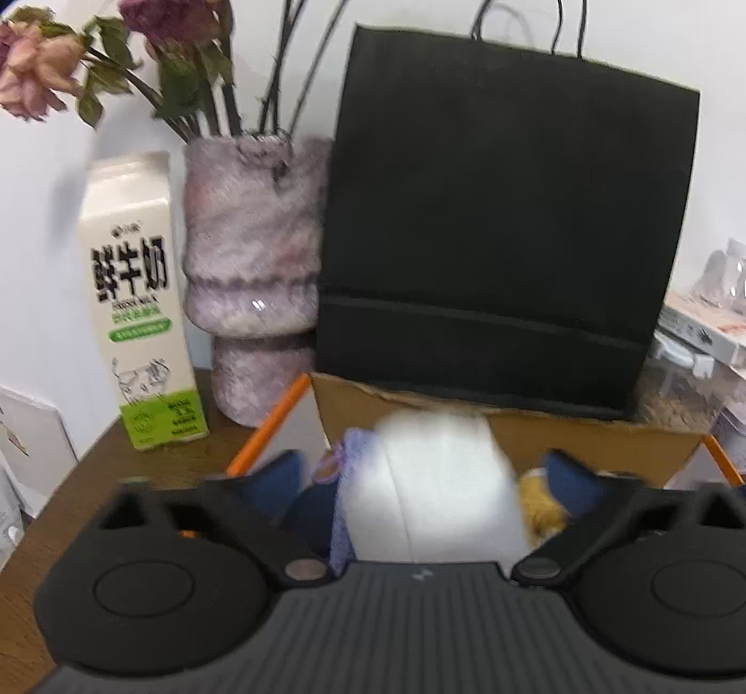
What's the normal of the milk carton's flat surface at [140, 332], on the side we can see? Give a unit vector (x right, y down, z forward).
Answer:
[0.47, 0.40, -0.79]
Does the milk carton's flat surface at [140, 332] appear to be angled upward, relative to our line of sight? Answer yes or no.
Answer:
No
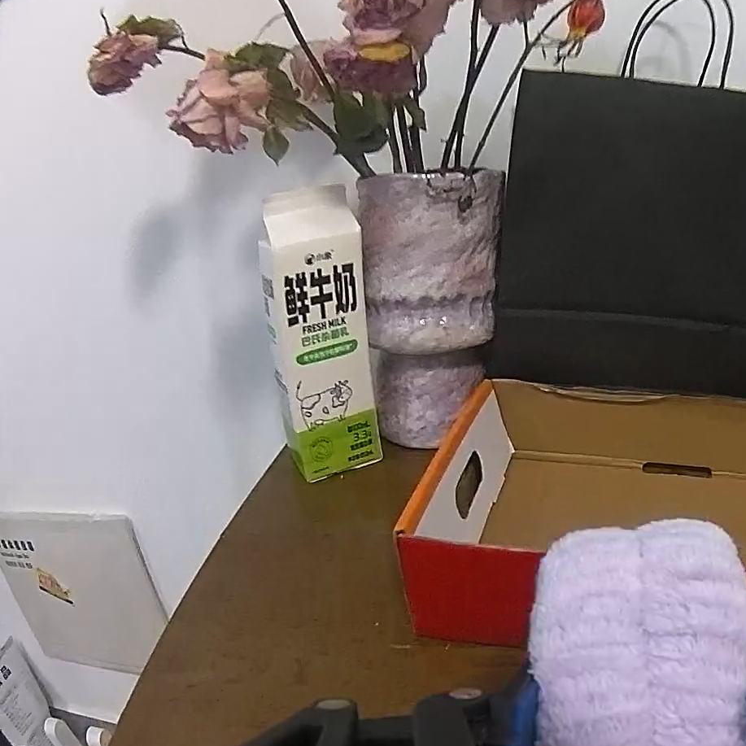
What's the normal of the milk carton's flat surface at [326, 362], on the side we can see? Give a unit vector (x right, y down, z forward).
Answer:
[0.33, 0.26, -0.91]
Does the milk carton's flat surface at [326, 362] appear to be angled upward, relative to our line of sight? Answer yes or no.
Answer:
No
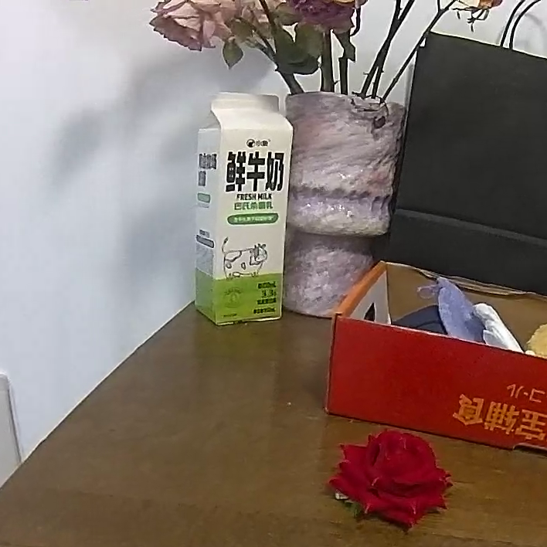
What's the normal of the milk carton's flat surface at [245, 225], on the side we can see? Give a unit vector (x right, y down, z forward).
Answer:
[0.40, 0.21, -0.89]
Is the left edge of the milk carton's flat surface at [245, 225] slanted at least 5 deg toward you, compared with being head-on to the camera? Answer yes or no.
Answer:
Yes
